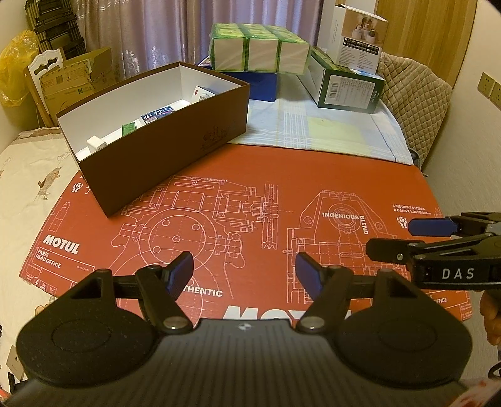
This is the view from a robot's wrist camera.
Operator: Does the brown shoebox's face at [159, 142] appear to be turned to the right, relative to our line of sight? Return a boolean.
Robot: true
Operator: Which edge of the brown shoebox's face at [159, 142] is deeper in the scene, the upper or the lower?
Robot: lower
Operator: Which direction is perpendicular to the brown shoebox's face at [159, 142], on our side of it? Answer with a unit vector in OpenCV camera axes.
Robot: (0.74, 0.55, -0.38)
